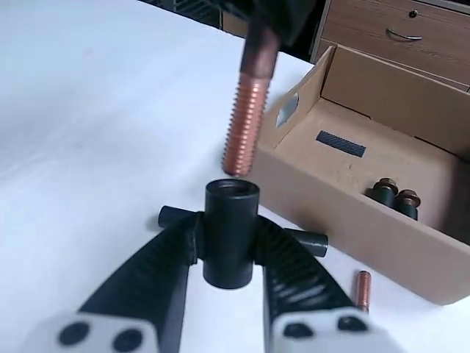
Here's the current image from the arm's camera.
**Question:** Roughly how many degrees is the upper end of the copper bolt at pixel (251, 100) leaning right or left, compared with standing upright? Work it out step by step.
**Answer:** Ends: upper (267, 16); lower (236, 176)
Axis, lower to upper (right, down, forward): x=0.18, y=-0.94, z=-0.28
Up: x=0.05, y=-0.65, z=-0.76
Result: 6 degrees right

